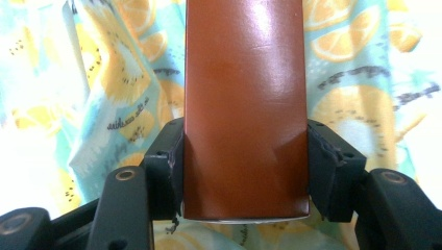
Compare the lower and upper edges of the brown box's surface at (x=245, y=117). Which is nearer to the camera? Lower
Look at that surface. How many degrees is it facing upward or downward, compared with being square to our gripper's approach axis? 24° up
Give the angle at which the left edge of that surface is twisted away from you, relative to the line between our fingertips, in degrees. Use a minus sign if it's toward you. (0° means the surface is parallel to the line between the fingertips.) 0
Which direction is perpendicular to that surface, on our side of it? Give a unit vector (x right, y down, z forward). [0.01, -0.11, -0.99]
